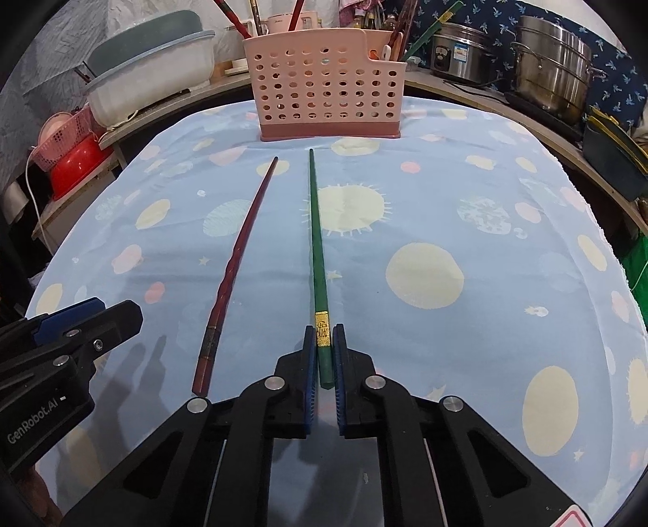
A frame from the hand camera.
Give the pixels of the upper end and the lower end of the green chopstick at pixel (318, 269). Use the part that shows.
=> (311, 148) and (327, 389)
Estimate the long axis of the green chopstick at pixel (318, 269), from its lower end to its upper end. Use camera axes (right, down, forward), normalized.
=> [-0.07, -0.74, 0.66]
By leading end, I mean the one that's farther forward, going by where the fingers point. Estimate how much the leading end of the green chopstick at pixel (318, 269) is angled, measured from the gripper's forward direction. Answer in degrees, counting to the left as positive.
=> 5
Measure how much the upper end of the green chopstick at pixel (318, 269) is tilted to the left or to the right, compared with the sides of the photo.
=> 4 deg left
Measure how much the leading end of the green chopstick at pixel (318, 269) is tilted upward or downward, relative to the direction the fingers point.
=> 36 deg up
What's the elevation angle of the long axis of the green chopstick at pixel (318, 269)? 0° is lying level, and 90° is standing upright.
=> 3 deg
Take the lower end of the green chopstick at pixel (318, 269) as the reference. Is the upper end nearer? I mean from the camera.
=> nope
